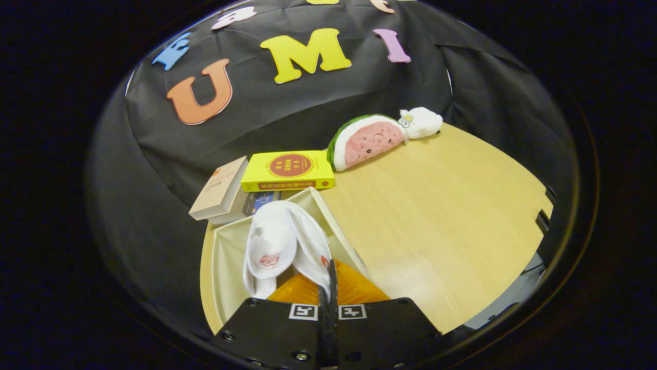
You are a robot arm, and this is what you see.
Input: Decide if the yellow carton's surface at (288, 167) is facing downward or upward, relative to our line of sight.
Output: Upward
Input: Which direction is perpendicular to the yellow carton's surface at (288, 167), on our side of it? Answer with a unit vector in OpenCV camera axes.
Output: [0.08, -0.70, -0.71]
